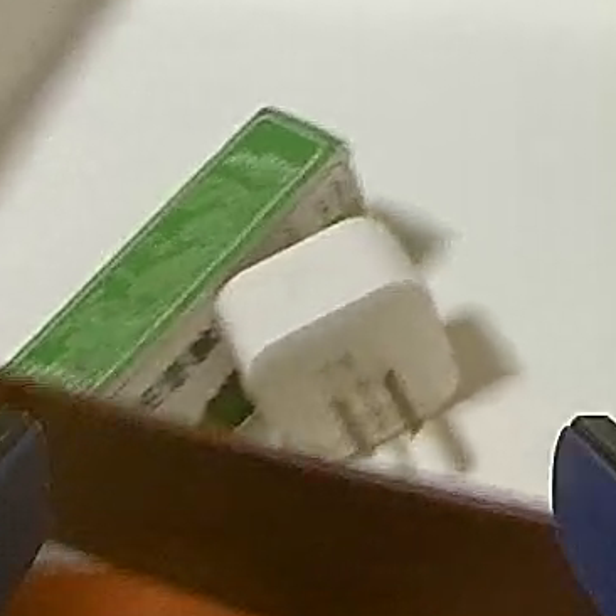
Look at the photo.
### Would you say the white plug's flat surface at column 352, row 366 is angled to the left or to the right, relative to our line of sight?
to the right

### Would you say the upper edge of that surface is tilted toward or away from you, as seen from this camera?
toward me

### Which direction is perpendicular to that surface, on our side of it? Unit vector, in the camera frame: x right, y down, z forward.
x=0.36, y=0.56, z=-0.75

